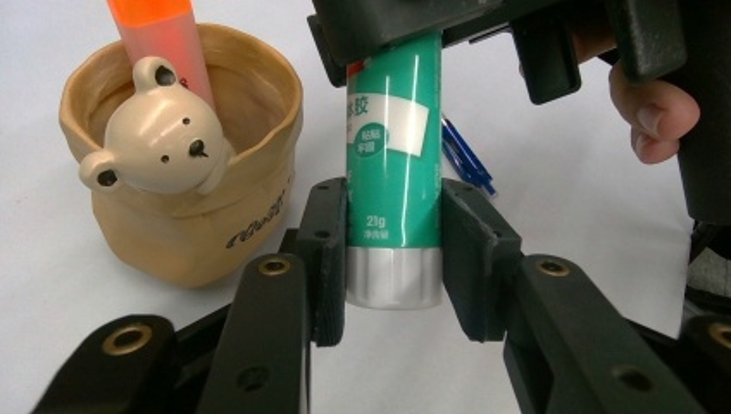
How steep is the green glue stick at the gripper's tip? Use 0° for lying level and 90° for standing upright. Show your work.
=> Ends: upper (398, 33); lower (391, 308)
Axis, lower to upper (right, down, forward): x=0.02, y=-1.00, z=-0.07
Up: x=0.27, y=-0.51, z=-0.82
Result: 34 deg.
